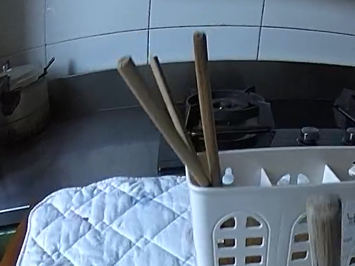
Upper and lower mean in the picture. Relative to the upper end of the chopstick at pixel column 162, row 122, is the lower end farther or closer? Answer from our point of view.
farther
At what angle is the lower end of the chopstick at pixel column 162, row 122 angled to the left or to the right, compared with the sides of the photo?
35° right
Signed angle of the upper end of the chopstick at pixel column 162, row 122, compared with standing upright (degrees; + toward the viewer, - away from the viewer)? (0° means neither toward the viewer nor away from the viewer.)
31
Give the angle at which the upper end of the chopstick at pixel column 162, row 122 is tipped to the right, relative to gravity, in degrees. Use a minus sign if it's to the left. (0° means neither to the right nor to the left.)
-25
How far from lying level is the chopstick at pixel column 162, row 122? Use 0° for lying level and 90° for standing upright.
53°
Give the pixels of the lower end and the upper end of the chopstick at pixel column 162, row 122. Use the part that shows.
column 208, row 185 and column 119, row 59
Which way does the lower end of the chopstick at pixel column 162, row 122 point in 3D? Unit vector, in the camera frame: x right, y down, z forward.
x=0.40, y=0.55, z=0.73
